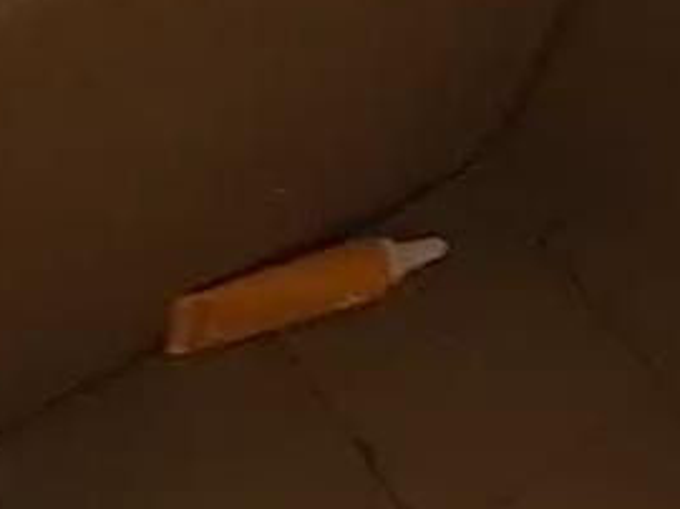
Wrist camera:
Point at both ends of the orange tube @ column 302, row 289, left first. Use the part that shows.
column 159, row 333 and column 445, row 245

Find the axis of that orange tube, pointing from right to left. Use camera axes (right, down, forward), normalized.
(-0.87, 0.26, -0.41)

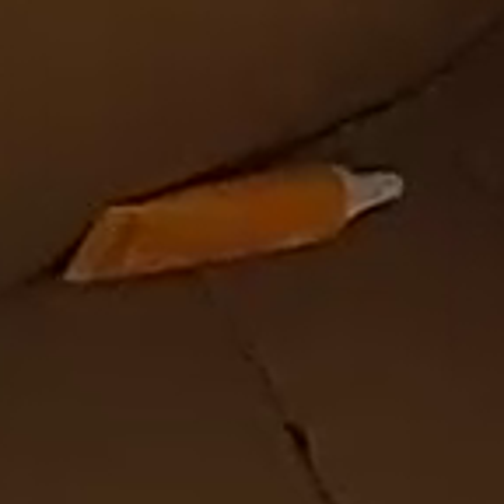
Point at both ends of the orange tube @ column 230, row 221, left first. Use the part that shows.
column 57, row 260 and column 402, row 180

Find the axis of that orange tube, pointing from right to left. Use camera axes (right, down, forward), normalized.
(-0.82, 0.19, -0.53)

